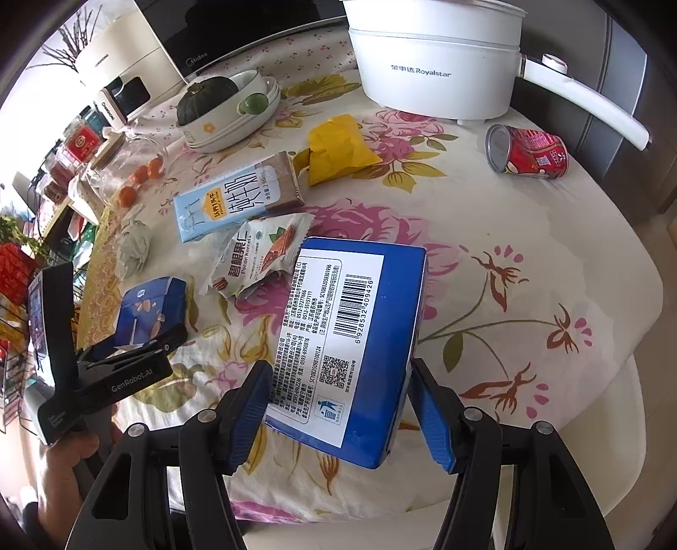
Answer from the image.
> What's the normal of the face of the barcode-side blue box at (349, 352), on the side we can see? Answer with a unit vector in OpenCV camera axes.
(-0.36, -0.30, -0.88)
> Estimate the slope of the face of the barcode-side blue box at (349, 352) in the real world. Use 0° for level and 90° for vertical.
13 degrees
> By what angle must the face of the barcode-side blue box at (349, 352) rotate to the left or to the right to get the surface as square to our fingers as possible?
turn it to the right by 24 degrees
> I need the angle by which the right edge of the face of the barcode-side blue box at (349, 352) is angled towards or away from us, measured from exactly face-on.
towards us by 19 degrees
